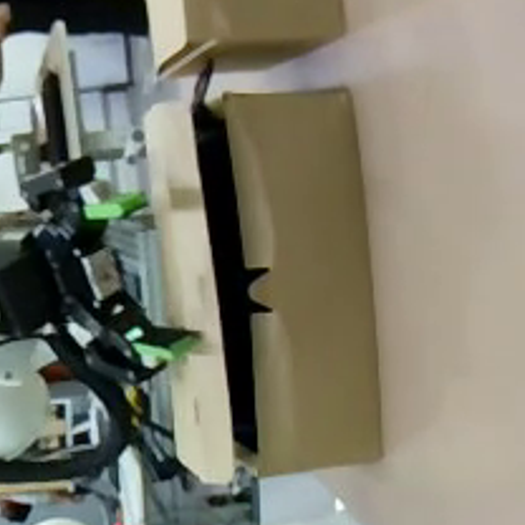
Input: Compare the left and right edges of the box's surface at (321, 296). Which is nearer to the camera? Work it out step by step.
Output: Normal (right, down, forward): [0.31, 0.02, -0.95]
Result: Left
